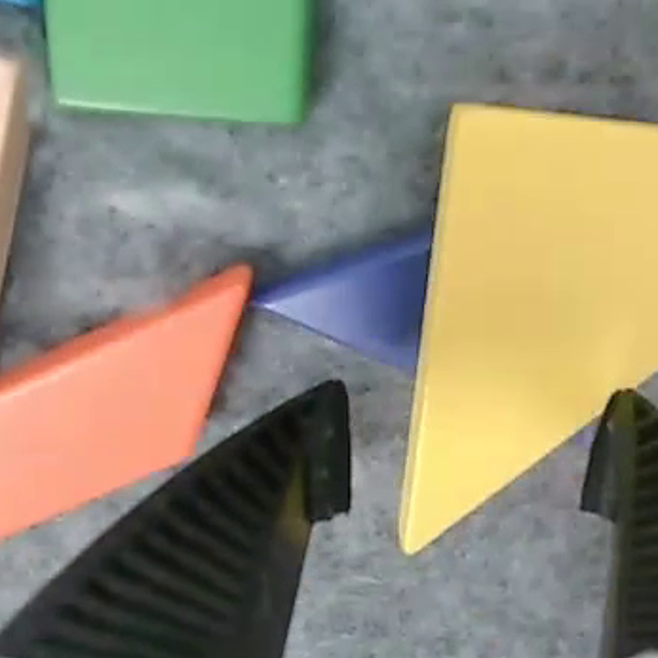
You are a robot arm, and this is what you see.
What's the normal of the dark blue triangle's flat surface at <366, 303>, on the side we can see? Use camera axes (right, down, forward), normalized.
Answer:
x=-0.08, y=0.45, z=-0.89
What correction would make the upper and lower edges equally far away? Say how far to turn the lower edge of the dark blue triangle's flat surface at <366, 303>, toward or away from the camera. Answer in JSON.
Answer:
{"turn": "toward", "degrees": 25}
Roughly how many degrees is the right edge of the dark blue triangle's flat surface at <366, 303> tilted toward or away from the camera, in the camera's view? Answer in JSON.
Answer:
{"direction": "toward", "degrees": 3}
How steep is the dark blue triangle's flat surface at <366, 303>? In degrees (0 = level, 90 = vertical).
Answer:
1 degree
